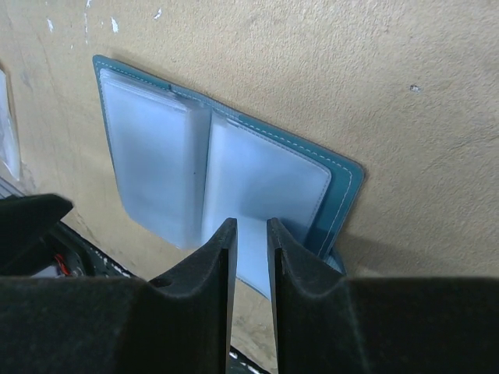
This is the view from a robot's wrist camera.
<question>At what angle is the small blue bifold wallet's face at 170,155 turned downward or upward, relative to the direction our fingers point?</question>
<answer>Up by 18 degrees.</answer>
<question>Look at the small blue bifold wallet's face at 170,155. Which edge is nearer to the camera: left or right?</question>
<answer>Right.</answer>
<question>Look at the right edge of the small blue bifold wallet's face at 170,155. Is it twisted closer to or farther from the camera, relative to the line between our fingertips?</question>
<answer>Closer.</answer>
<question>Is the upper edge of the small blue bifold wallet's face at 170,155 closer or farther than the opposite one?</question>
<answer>Closer.</answer>
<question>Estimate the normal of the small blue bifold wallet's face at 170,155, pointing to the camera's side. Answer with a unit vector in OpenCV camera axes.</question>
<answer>(-0.47, 0.47, -0.74)</answer>
